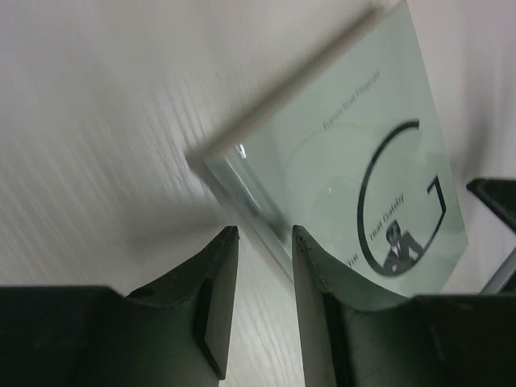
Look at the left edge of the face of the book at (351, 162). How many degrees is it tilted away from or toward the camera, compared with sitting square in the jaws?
Toward by 35°.
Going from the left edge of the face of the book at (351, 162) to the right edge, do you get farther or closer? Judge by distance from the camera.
Farther.
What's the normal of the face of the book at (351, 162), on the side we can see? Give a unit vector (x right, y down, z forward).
(0.55, 0.14, -0.82)
